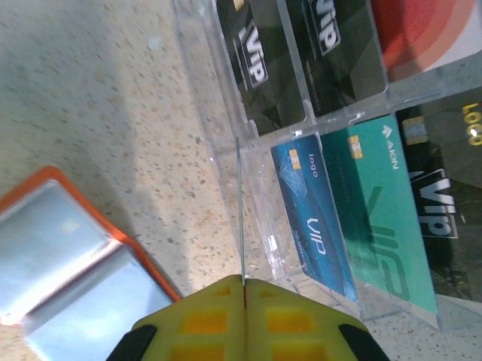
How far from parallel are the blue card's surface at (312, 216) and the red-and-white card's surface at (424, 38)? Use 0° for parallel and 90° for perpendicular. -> 23 degrees
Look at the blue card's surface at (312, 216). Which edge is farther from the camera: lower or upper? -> the lower edge
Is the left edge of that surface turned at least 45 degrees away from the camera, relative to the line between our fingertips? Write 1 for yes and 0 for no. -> 1
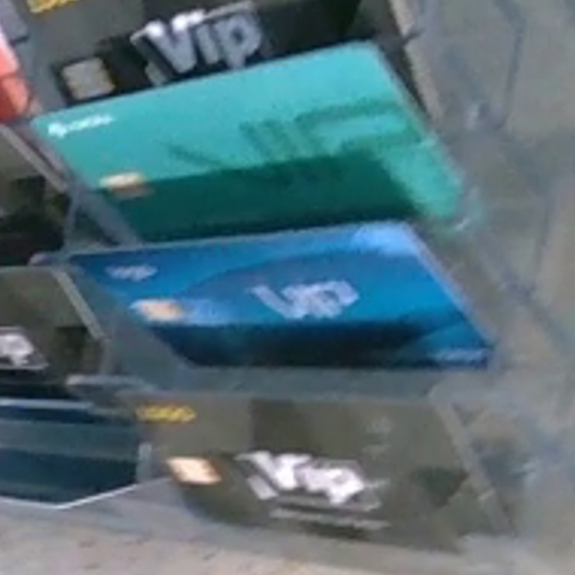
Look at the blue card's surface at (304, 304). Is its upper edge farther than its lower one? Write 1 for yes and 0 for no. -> 0
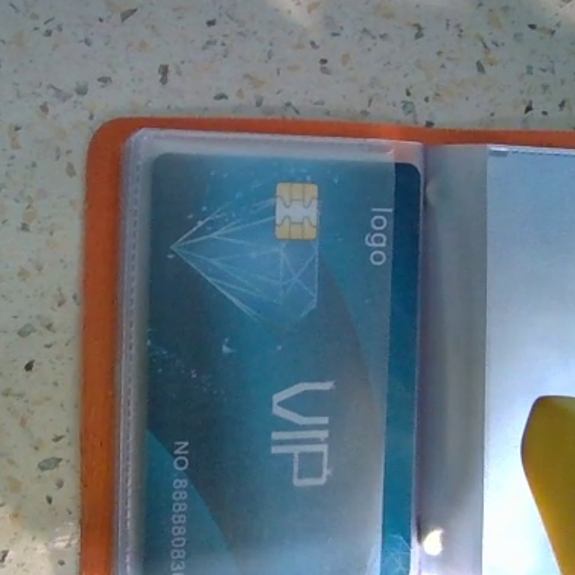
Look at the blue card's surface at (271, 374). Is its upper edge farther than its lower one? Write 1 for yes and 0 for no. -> 0
